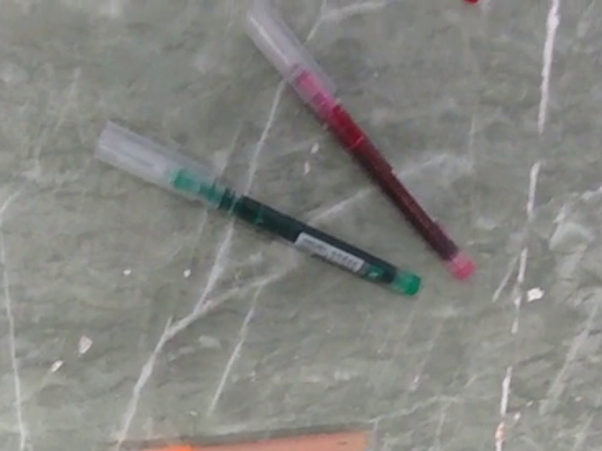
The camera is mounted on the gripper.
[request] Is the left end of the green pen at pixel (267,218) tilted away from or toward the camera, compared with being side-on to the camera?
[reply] Toward.
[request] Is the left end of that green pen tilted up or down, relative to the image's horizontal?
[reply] Up.
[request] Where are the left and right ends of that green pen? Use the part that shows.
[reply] (100,136) and (417,291)
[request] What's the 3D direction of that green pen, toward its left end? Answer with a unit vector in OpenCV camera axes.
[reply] [-0.89, -0.42, -0.18]
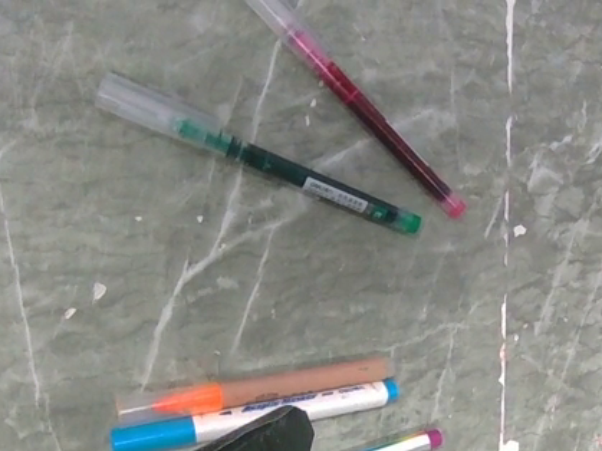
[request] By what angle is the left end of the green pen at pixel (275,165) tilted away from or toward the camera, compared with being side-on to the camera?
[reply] Toward by 7 degrees.
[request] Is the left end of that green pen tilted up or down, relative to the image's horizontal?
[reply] Up.
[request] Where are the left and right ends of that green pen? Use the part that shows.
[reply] (100,84) and (418,232)
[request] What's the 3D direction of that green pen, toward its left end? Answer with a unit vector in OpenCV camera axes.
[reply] [-0.91, -0.38, -0.18]
